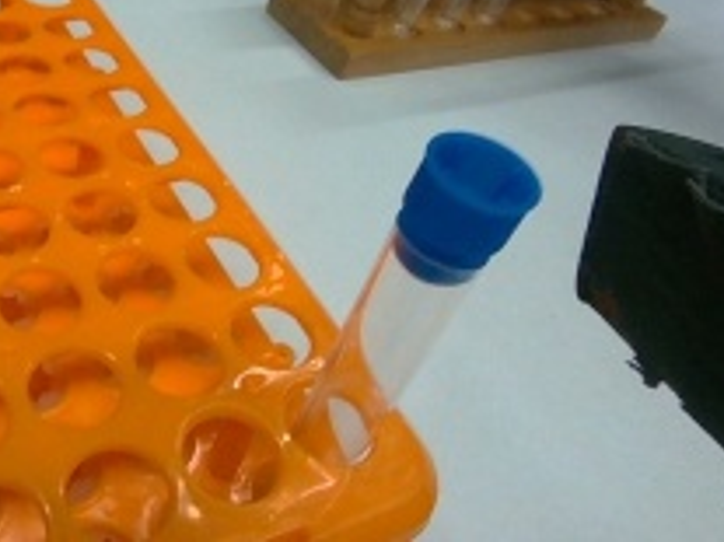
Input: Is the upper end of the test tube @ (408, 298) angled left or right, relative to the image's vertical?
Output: Right.
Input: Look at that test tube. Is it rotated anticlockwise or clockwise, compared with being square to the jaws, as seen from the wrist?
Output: Clockwise.
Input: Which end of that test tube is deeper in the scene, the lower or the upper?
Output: The lower end.
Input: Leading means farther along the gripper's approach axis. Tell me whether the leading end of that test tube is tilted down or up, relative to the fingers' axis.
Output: Down.
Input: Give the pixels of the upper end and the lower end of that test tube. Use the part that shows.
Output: (500, 144) and (315, 453)
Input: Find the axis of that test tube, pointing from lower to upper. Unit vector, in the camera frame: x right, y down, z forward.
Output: x=0.34, y=-0.64, z=-0.69
